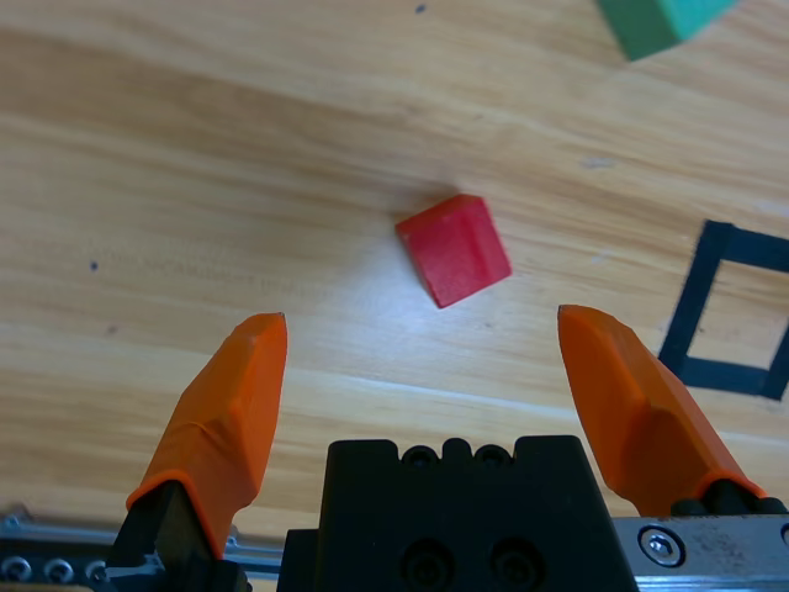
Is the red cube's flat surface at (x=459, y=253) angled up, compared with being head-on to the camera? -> No.
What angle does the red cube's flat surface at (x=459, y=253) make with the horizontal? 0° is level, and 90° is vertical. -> 1 degree.
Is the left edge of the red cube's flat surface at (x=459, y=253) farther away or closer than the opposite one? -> Closer.
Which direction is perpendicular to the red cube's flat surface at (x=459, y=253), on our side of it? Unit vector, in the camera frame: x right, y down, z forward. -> x=0.14, y=0.23, z=-0.96
